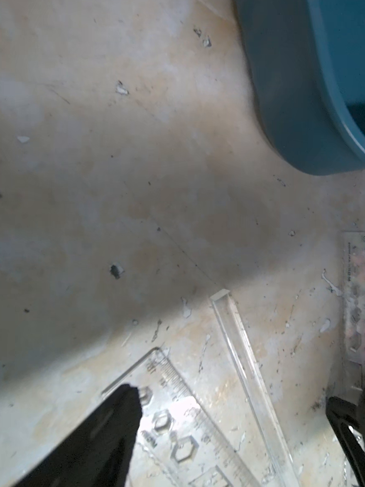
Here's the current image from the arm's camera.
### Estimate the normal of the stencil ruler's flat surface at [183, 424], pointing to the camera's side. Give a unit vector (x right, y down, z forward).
(0.25, -0.01, -0.97)

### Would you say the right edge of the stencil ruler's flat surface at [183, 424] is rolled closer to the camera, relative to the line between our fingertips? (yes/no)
No

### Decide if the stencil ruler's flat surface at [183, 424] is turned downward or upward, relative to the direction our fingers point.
Up

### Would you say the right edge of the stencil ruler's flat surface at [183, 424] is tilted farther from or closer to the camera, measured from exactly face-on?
Farther

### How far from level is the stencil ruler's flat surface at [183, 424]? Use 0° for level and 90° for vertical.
0 deg

